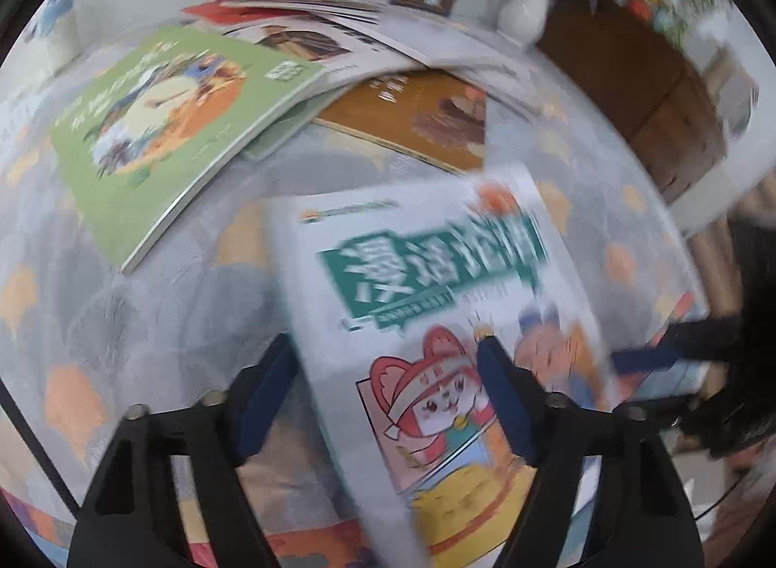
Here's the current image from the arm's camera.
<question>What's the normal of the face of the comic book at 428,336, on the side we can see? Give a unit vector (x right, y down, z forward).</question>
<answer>x=0.25, y=-0.36, z=-0.90</answer>
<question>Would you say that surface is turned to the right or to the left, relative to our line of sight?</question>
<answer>Right</answer>
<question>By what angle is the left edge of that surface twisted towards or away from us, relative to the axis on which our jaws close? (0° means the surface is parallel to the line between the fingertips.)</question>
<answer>13° towards</answer>
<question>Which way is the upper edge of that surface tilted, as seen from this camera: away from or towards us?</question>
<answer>Away</answer>
